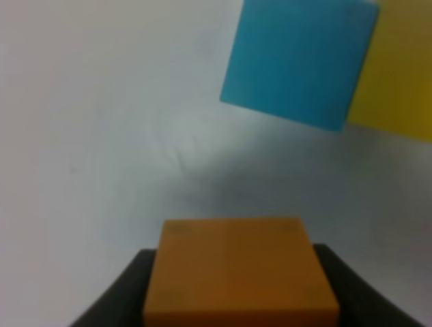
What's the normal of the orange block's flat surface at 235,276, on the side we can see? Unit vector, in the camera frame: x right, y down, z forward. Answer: (0.00, -0.92, -0.40)
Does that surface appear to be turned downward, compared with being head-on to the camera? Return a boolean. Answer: false
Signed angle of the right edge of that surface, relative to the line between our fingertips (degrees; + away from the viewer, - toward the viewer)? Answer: 0
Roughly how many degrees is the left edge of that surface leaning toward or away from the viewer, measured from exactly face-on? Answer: toward the viewer by 2 deg
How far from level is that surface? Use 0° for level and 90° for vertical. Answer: 72 deg
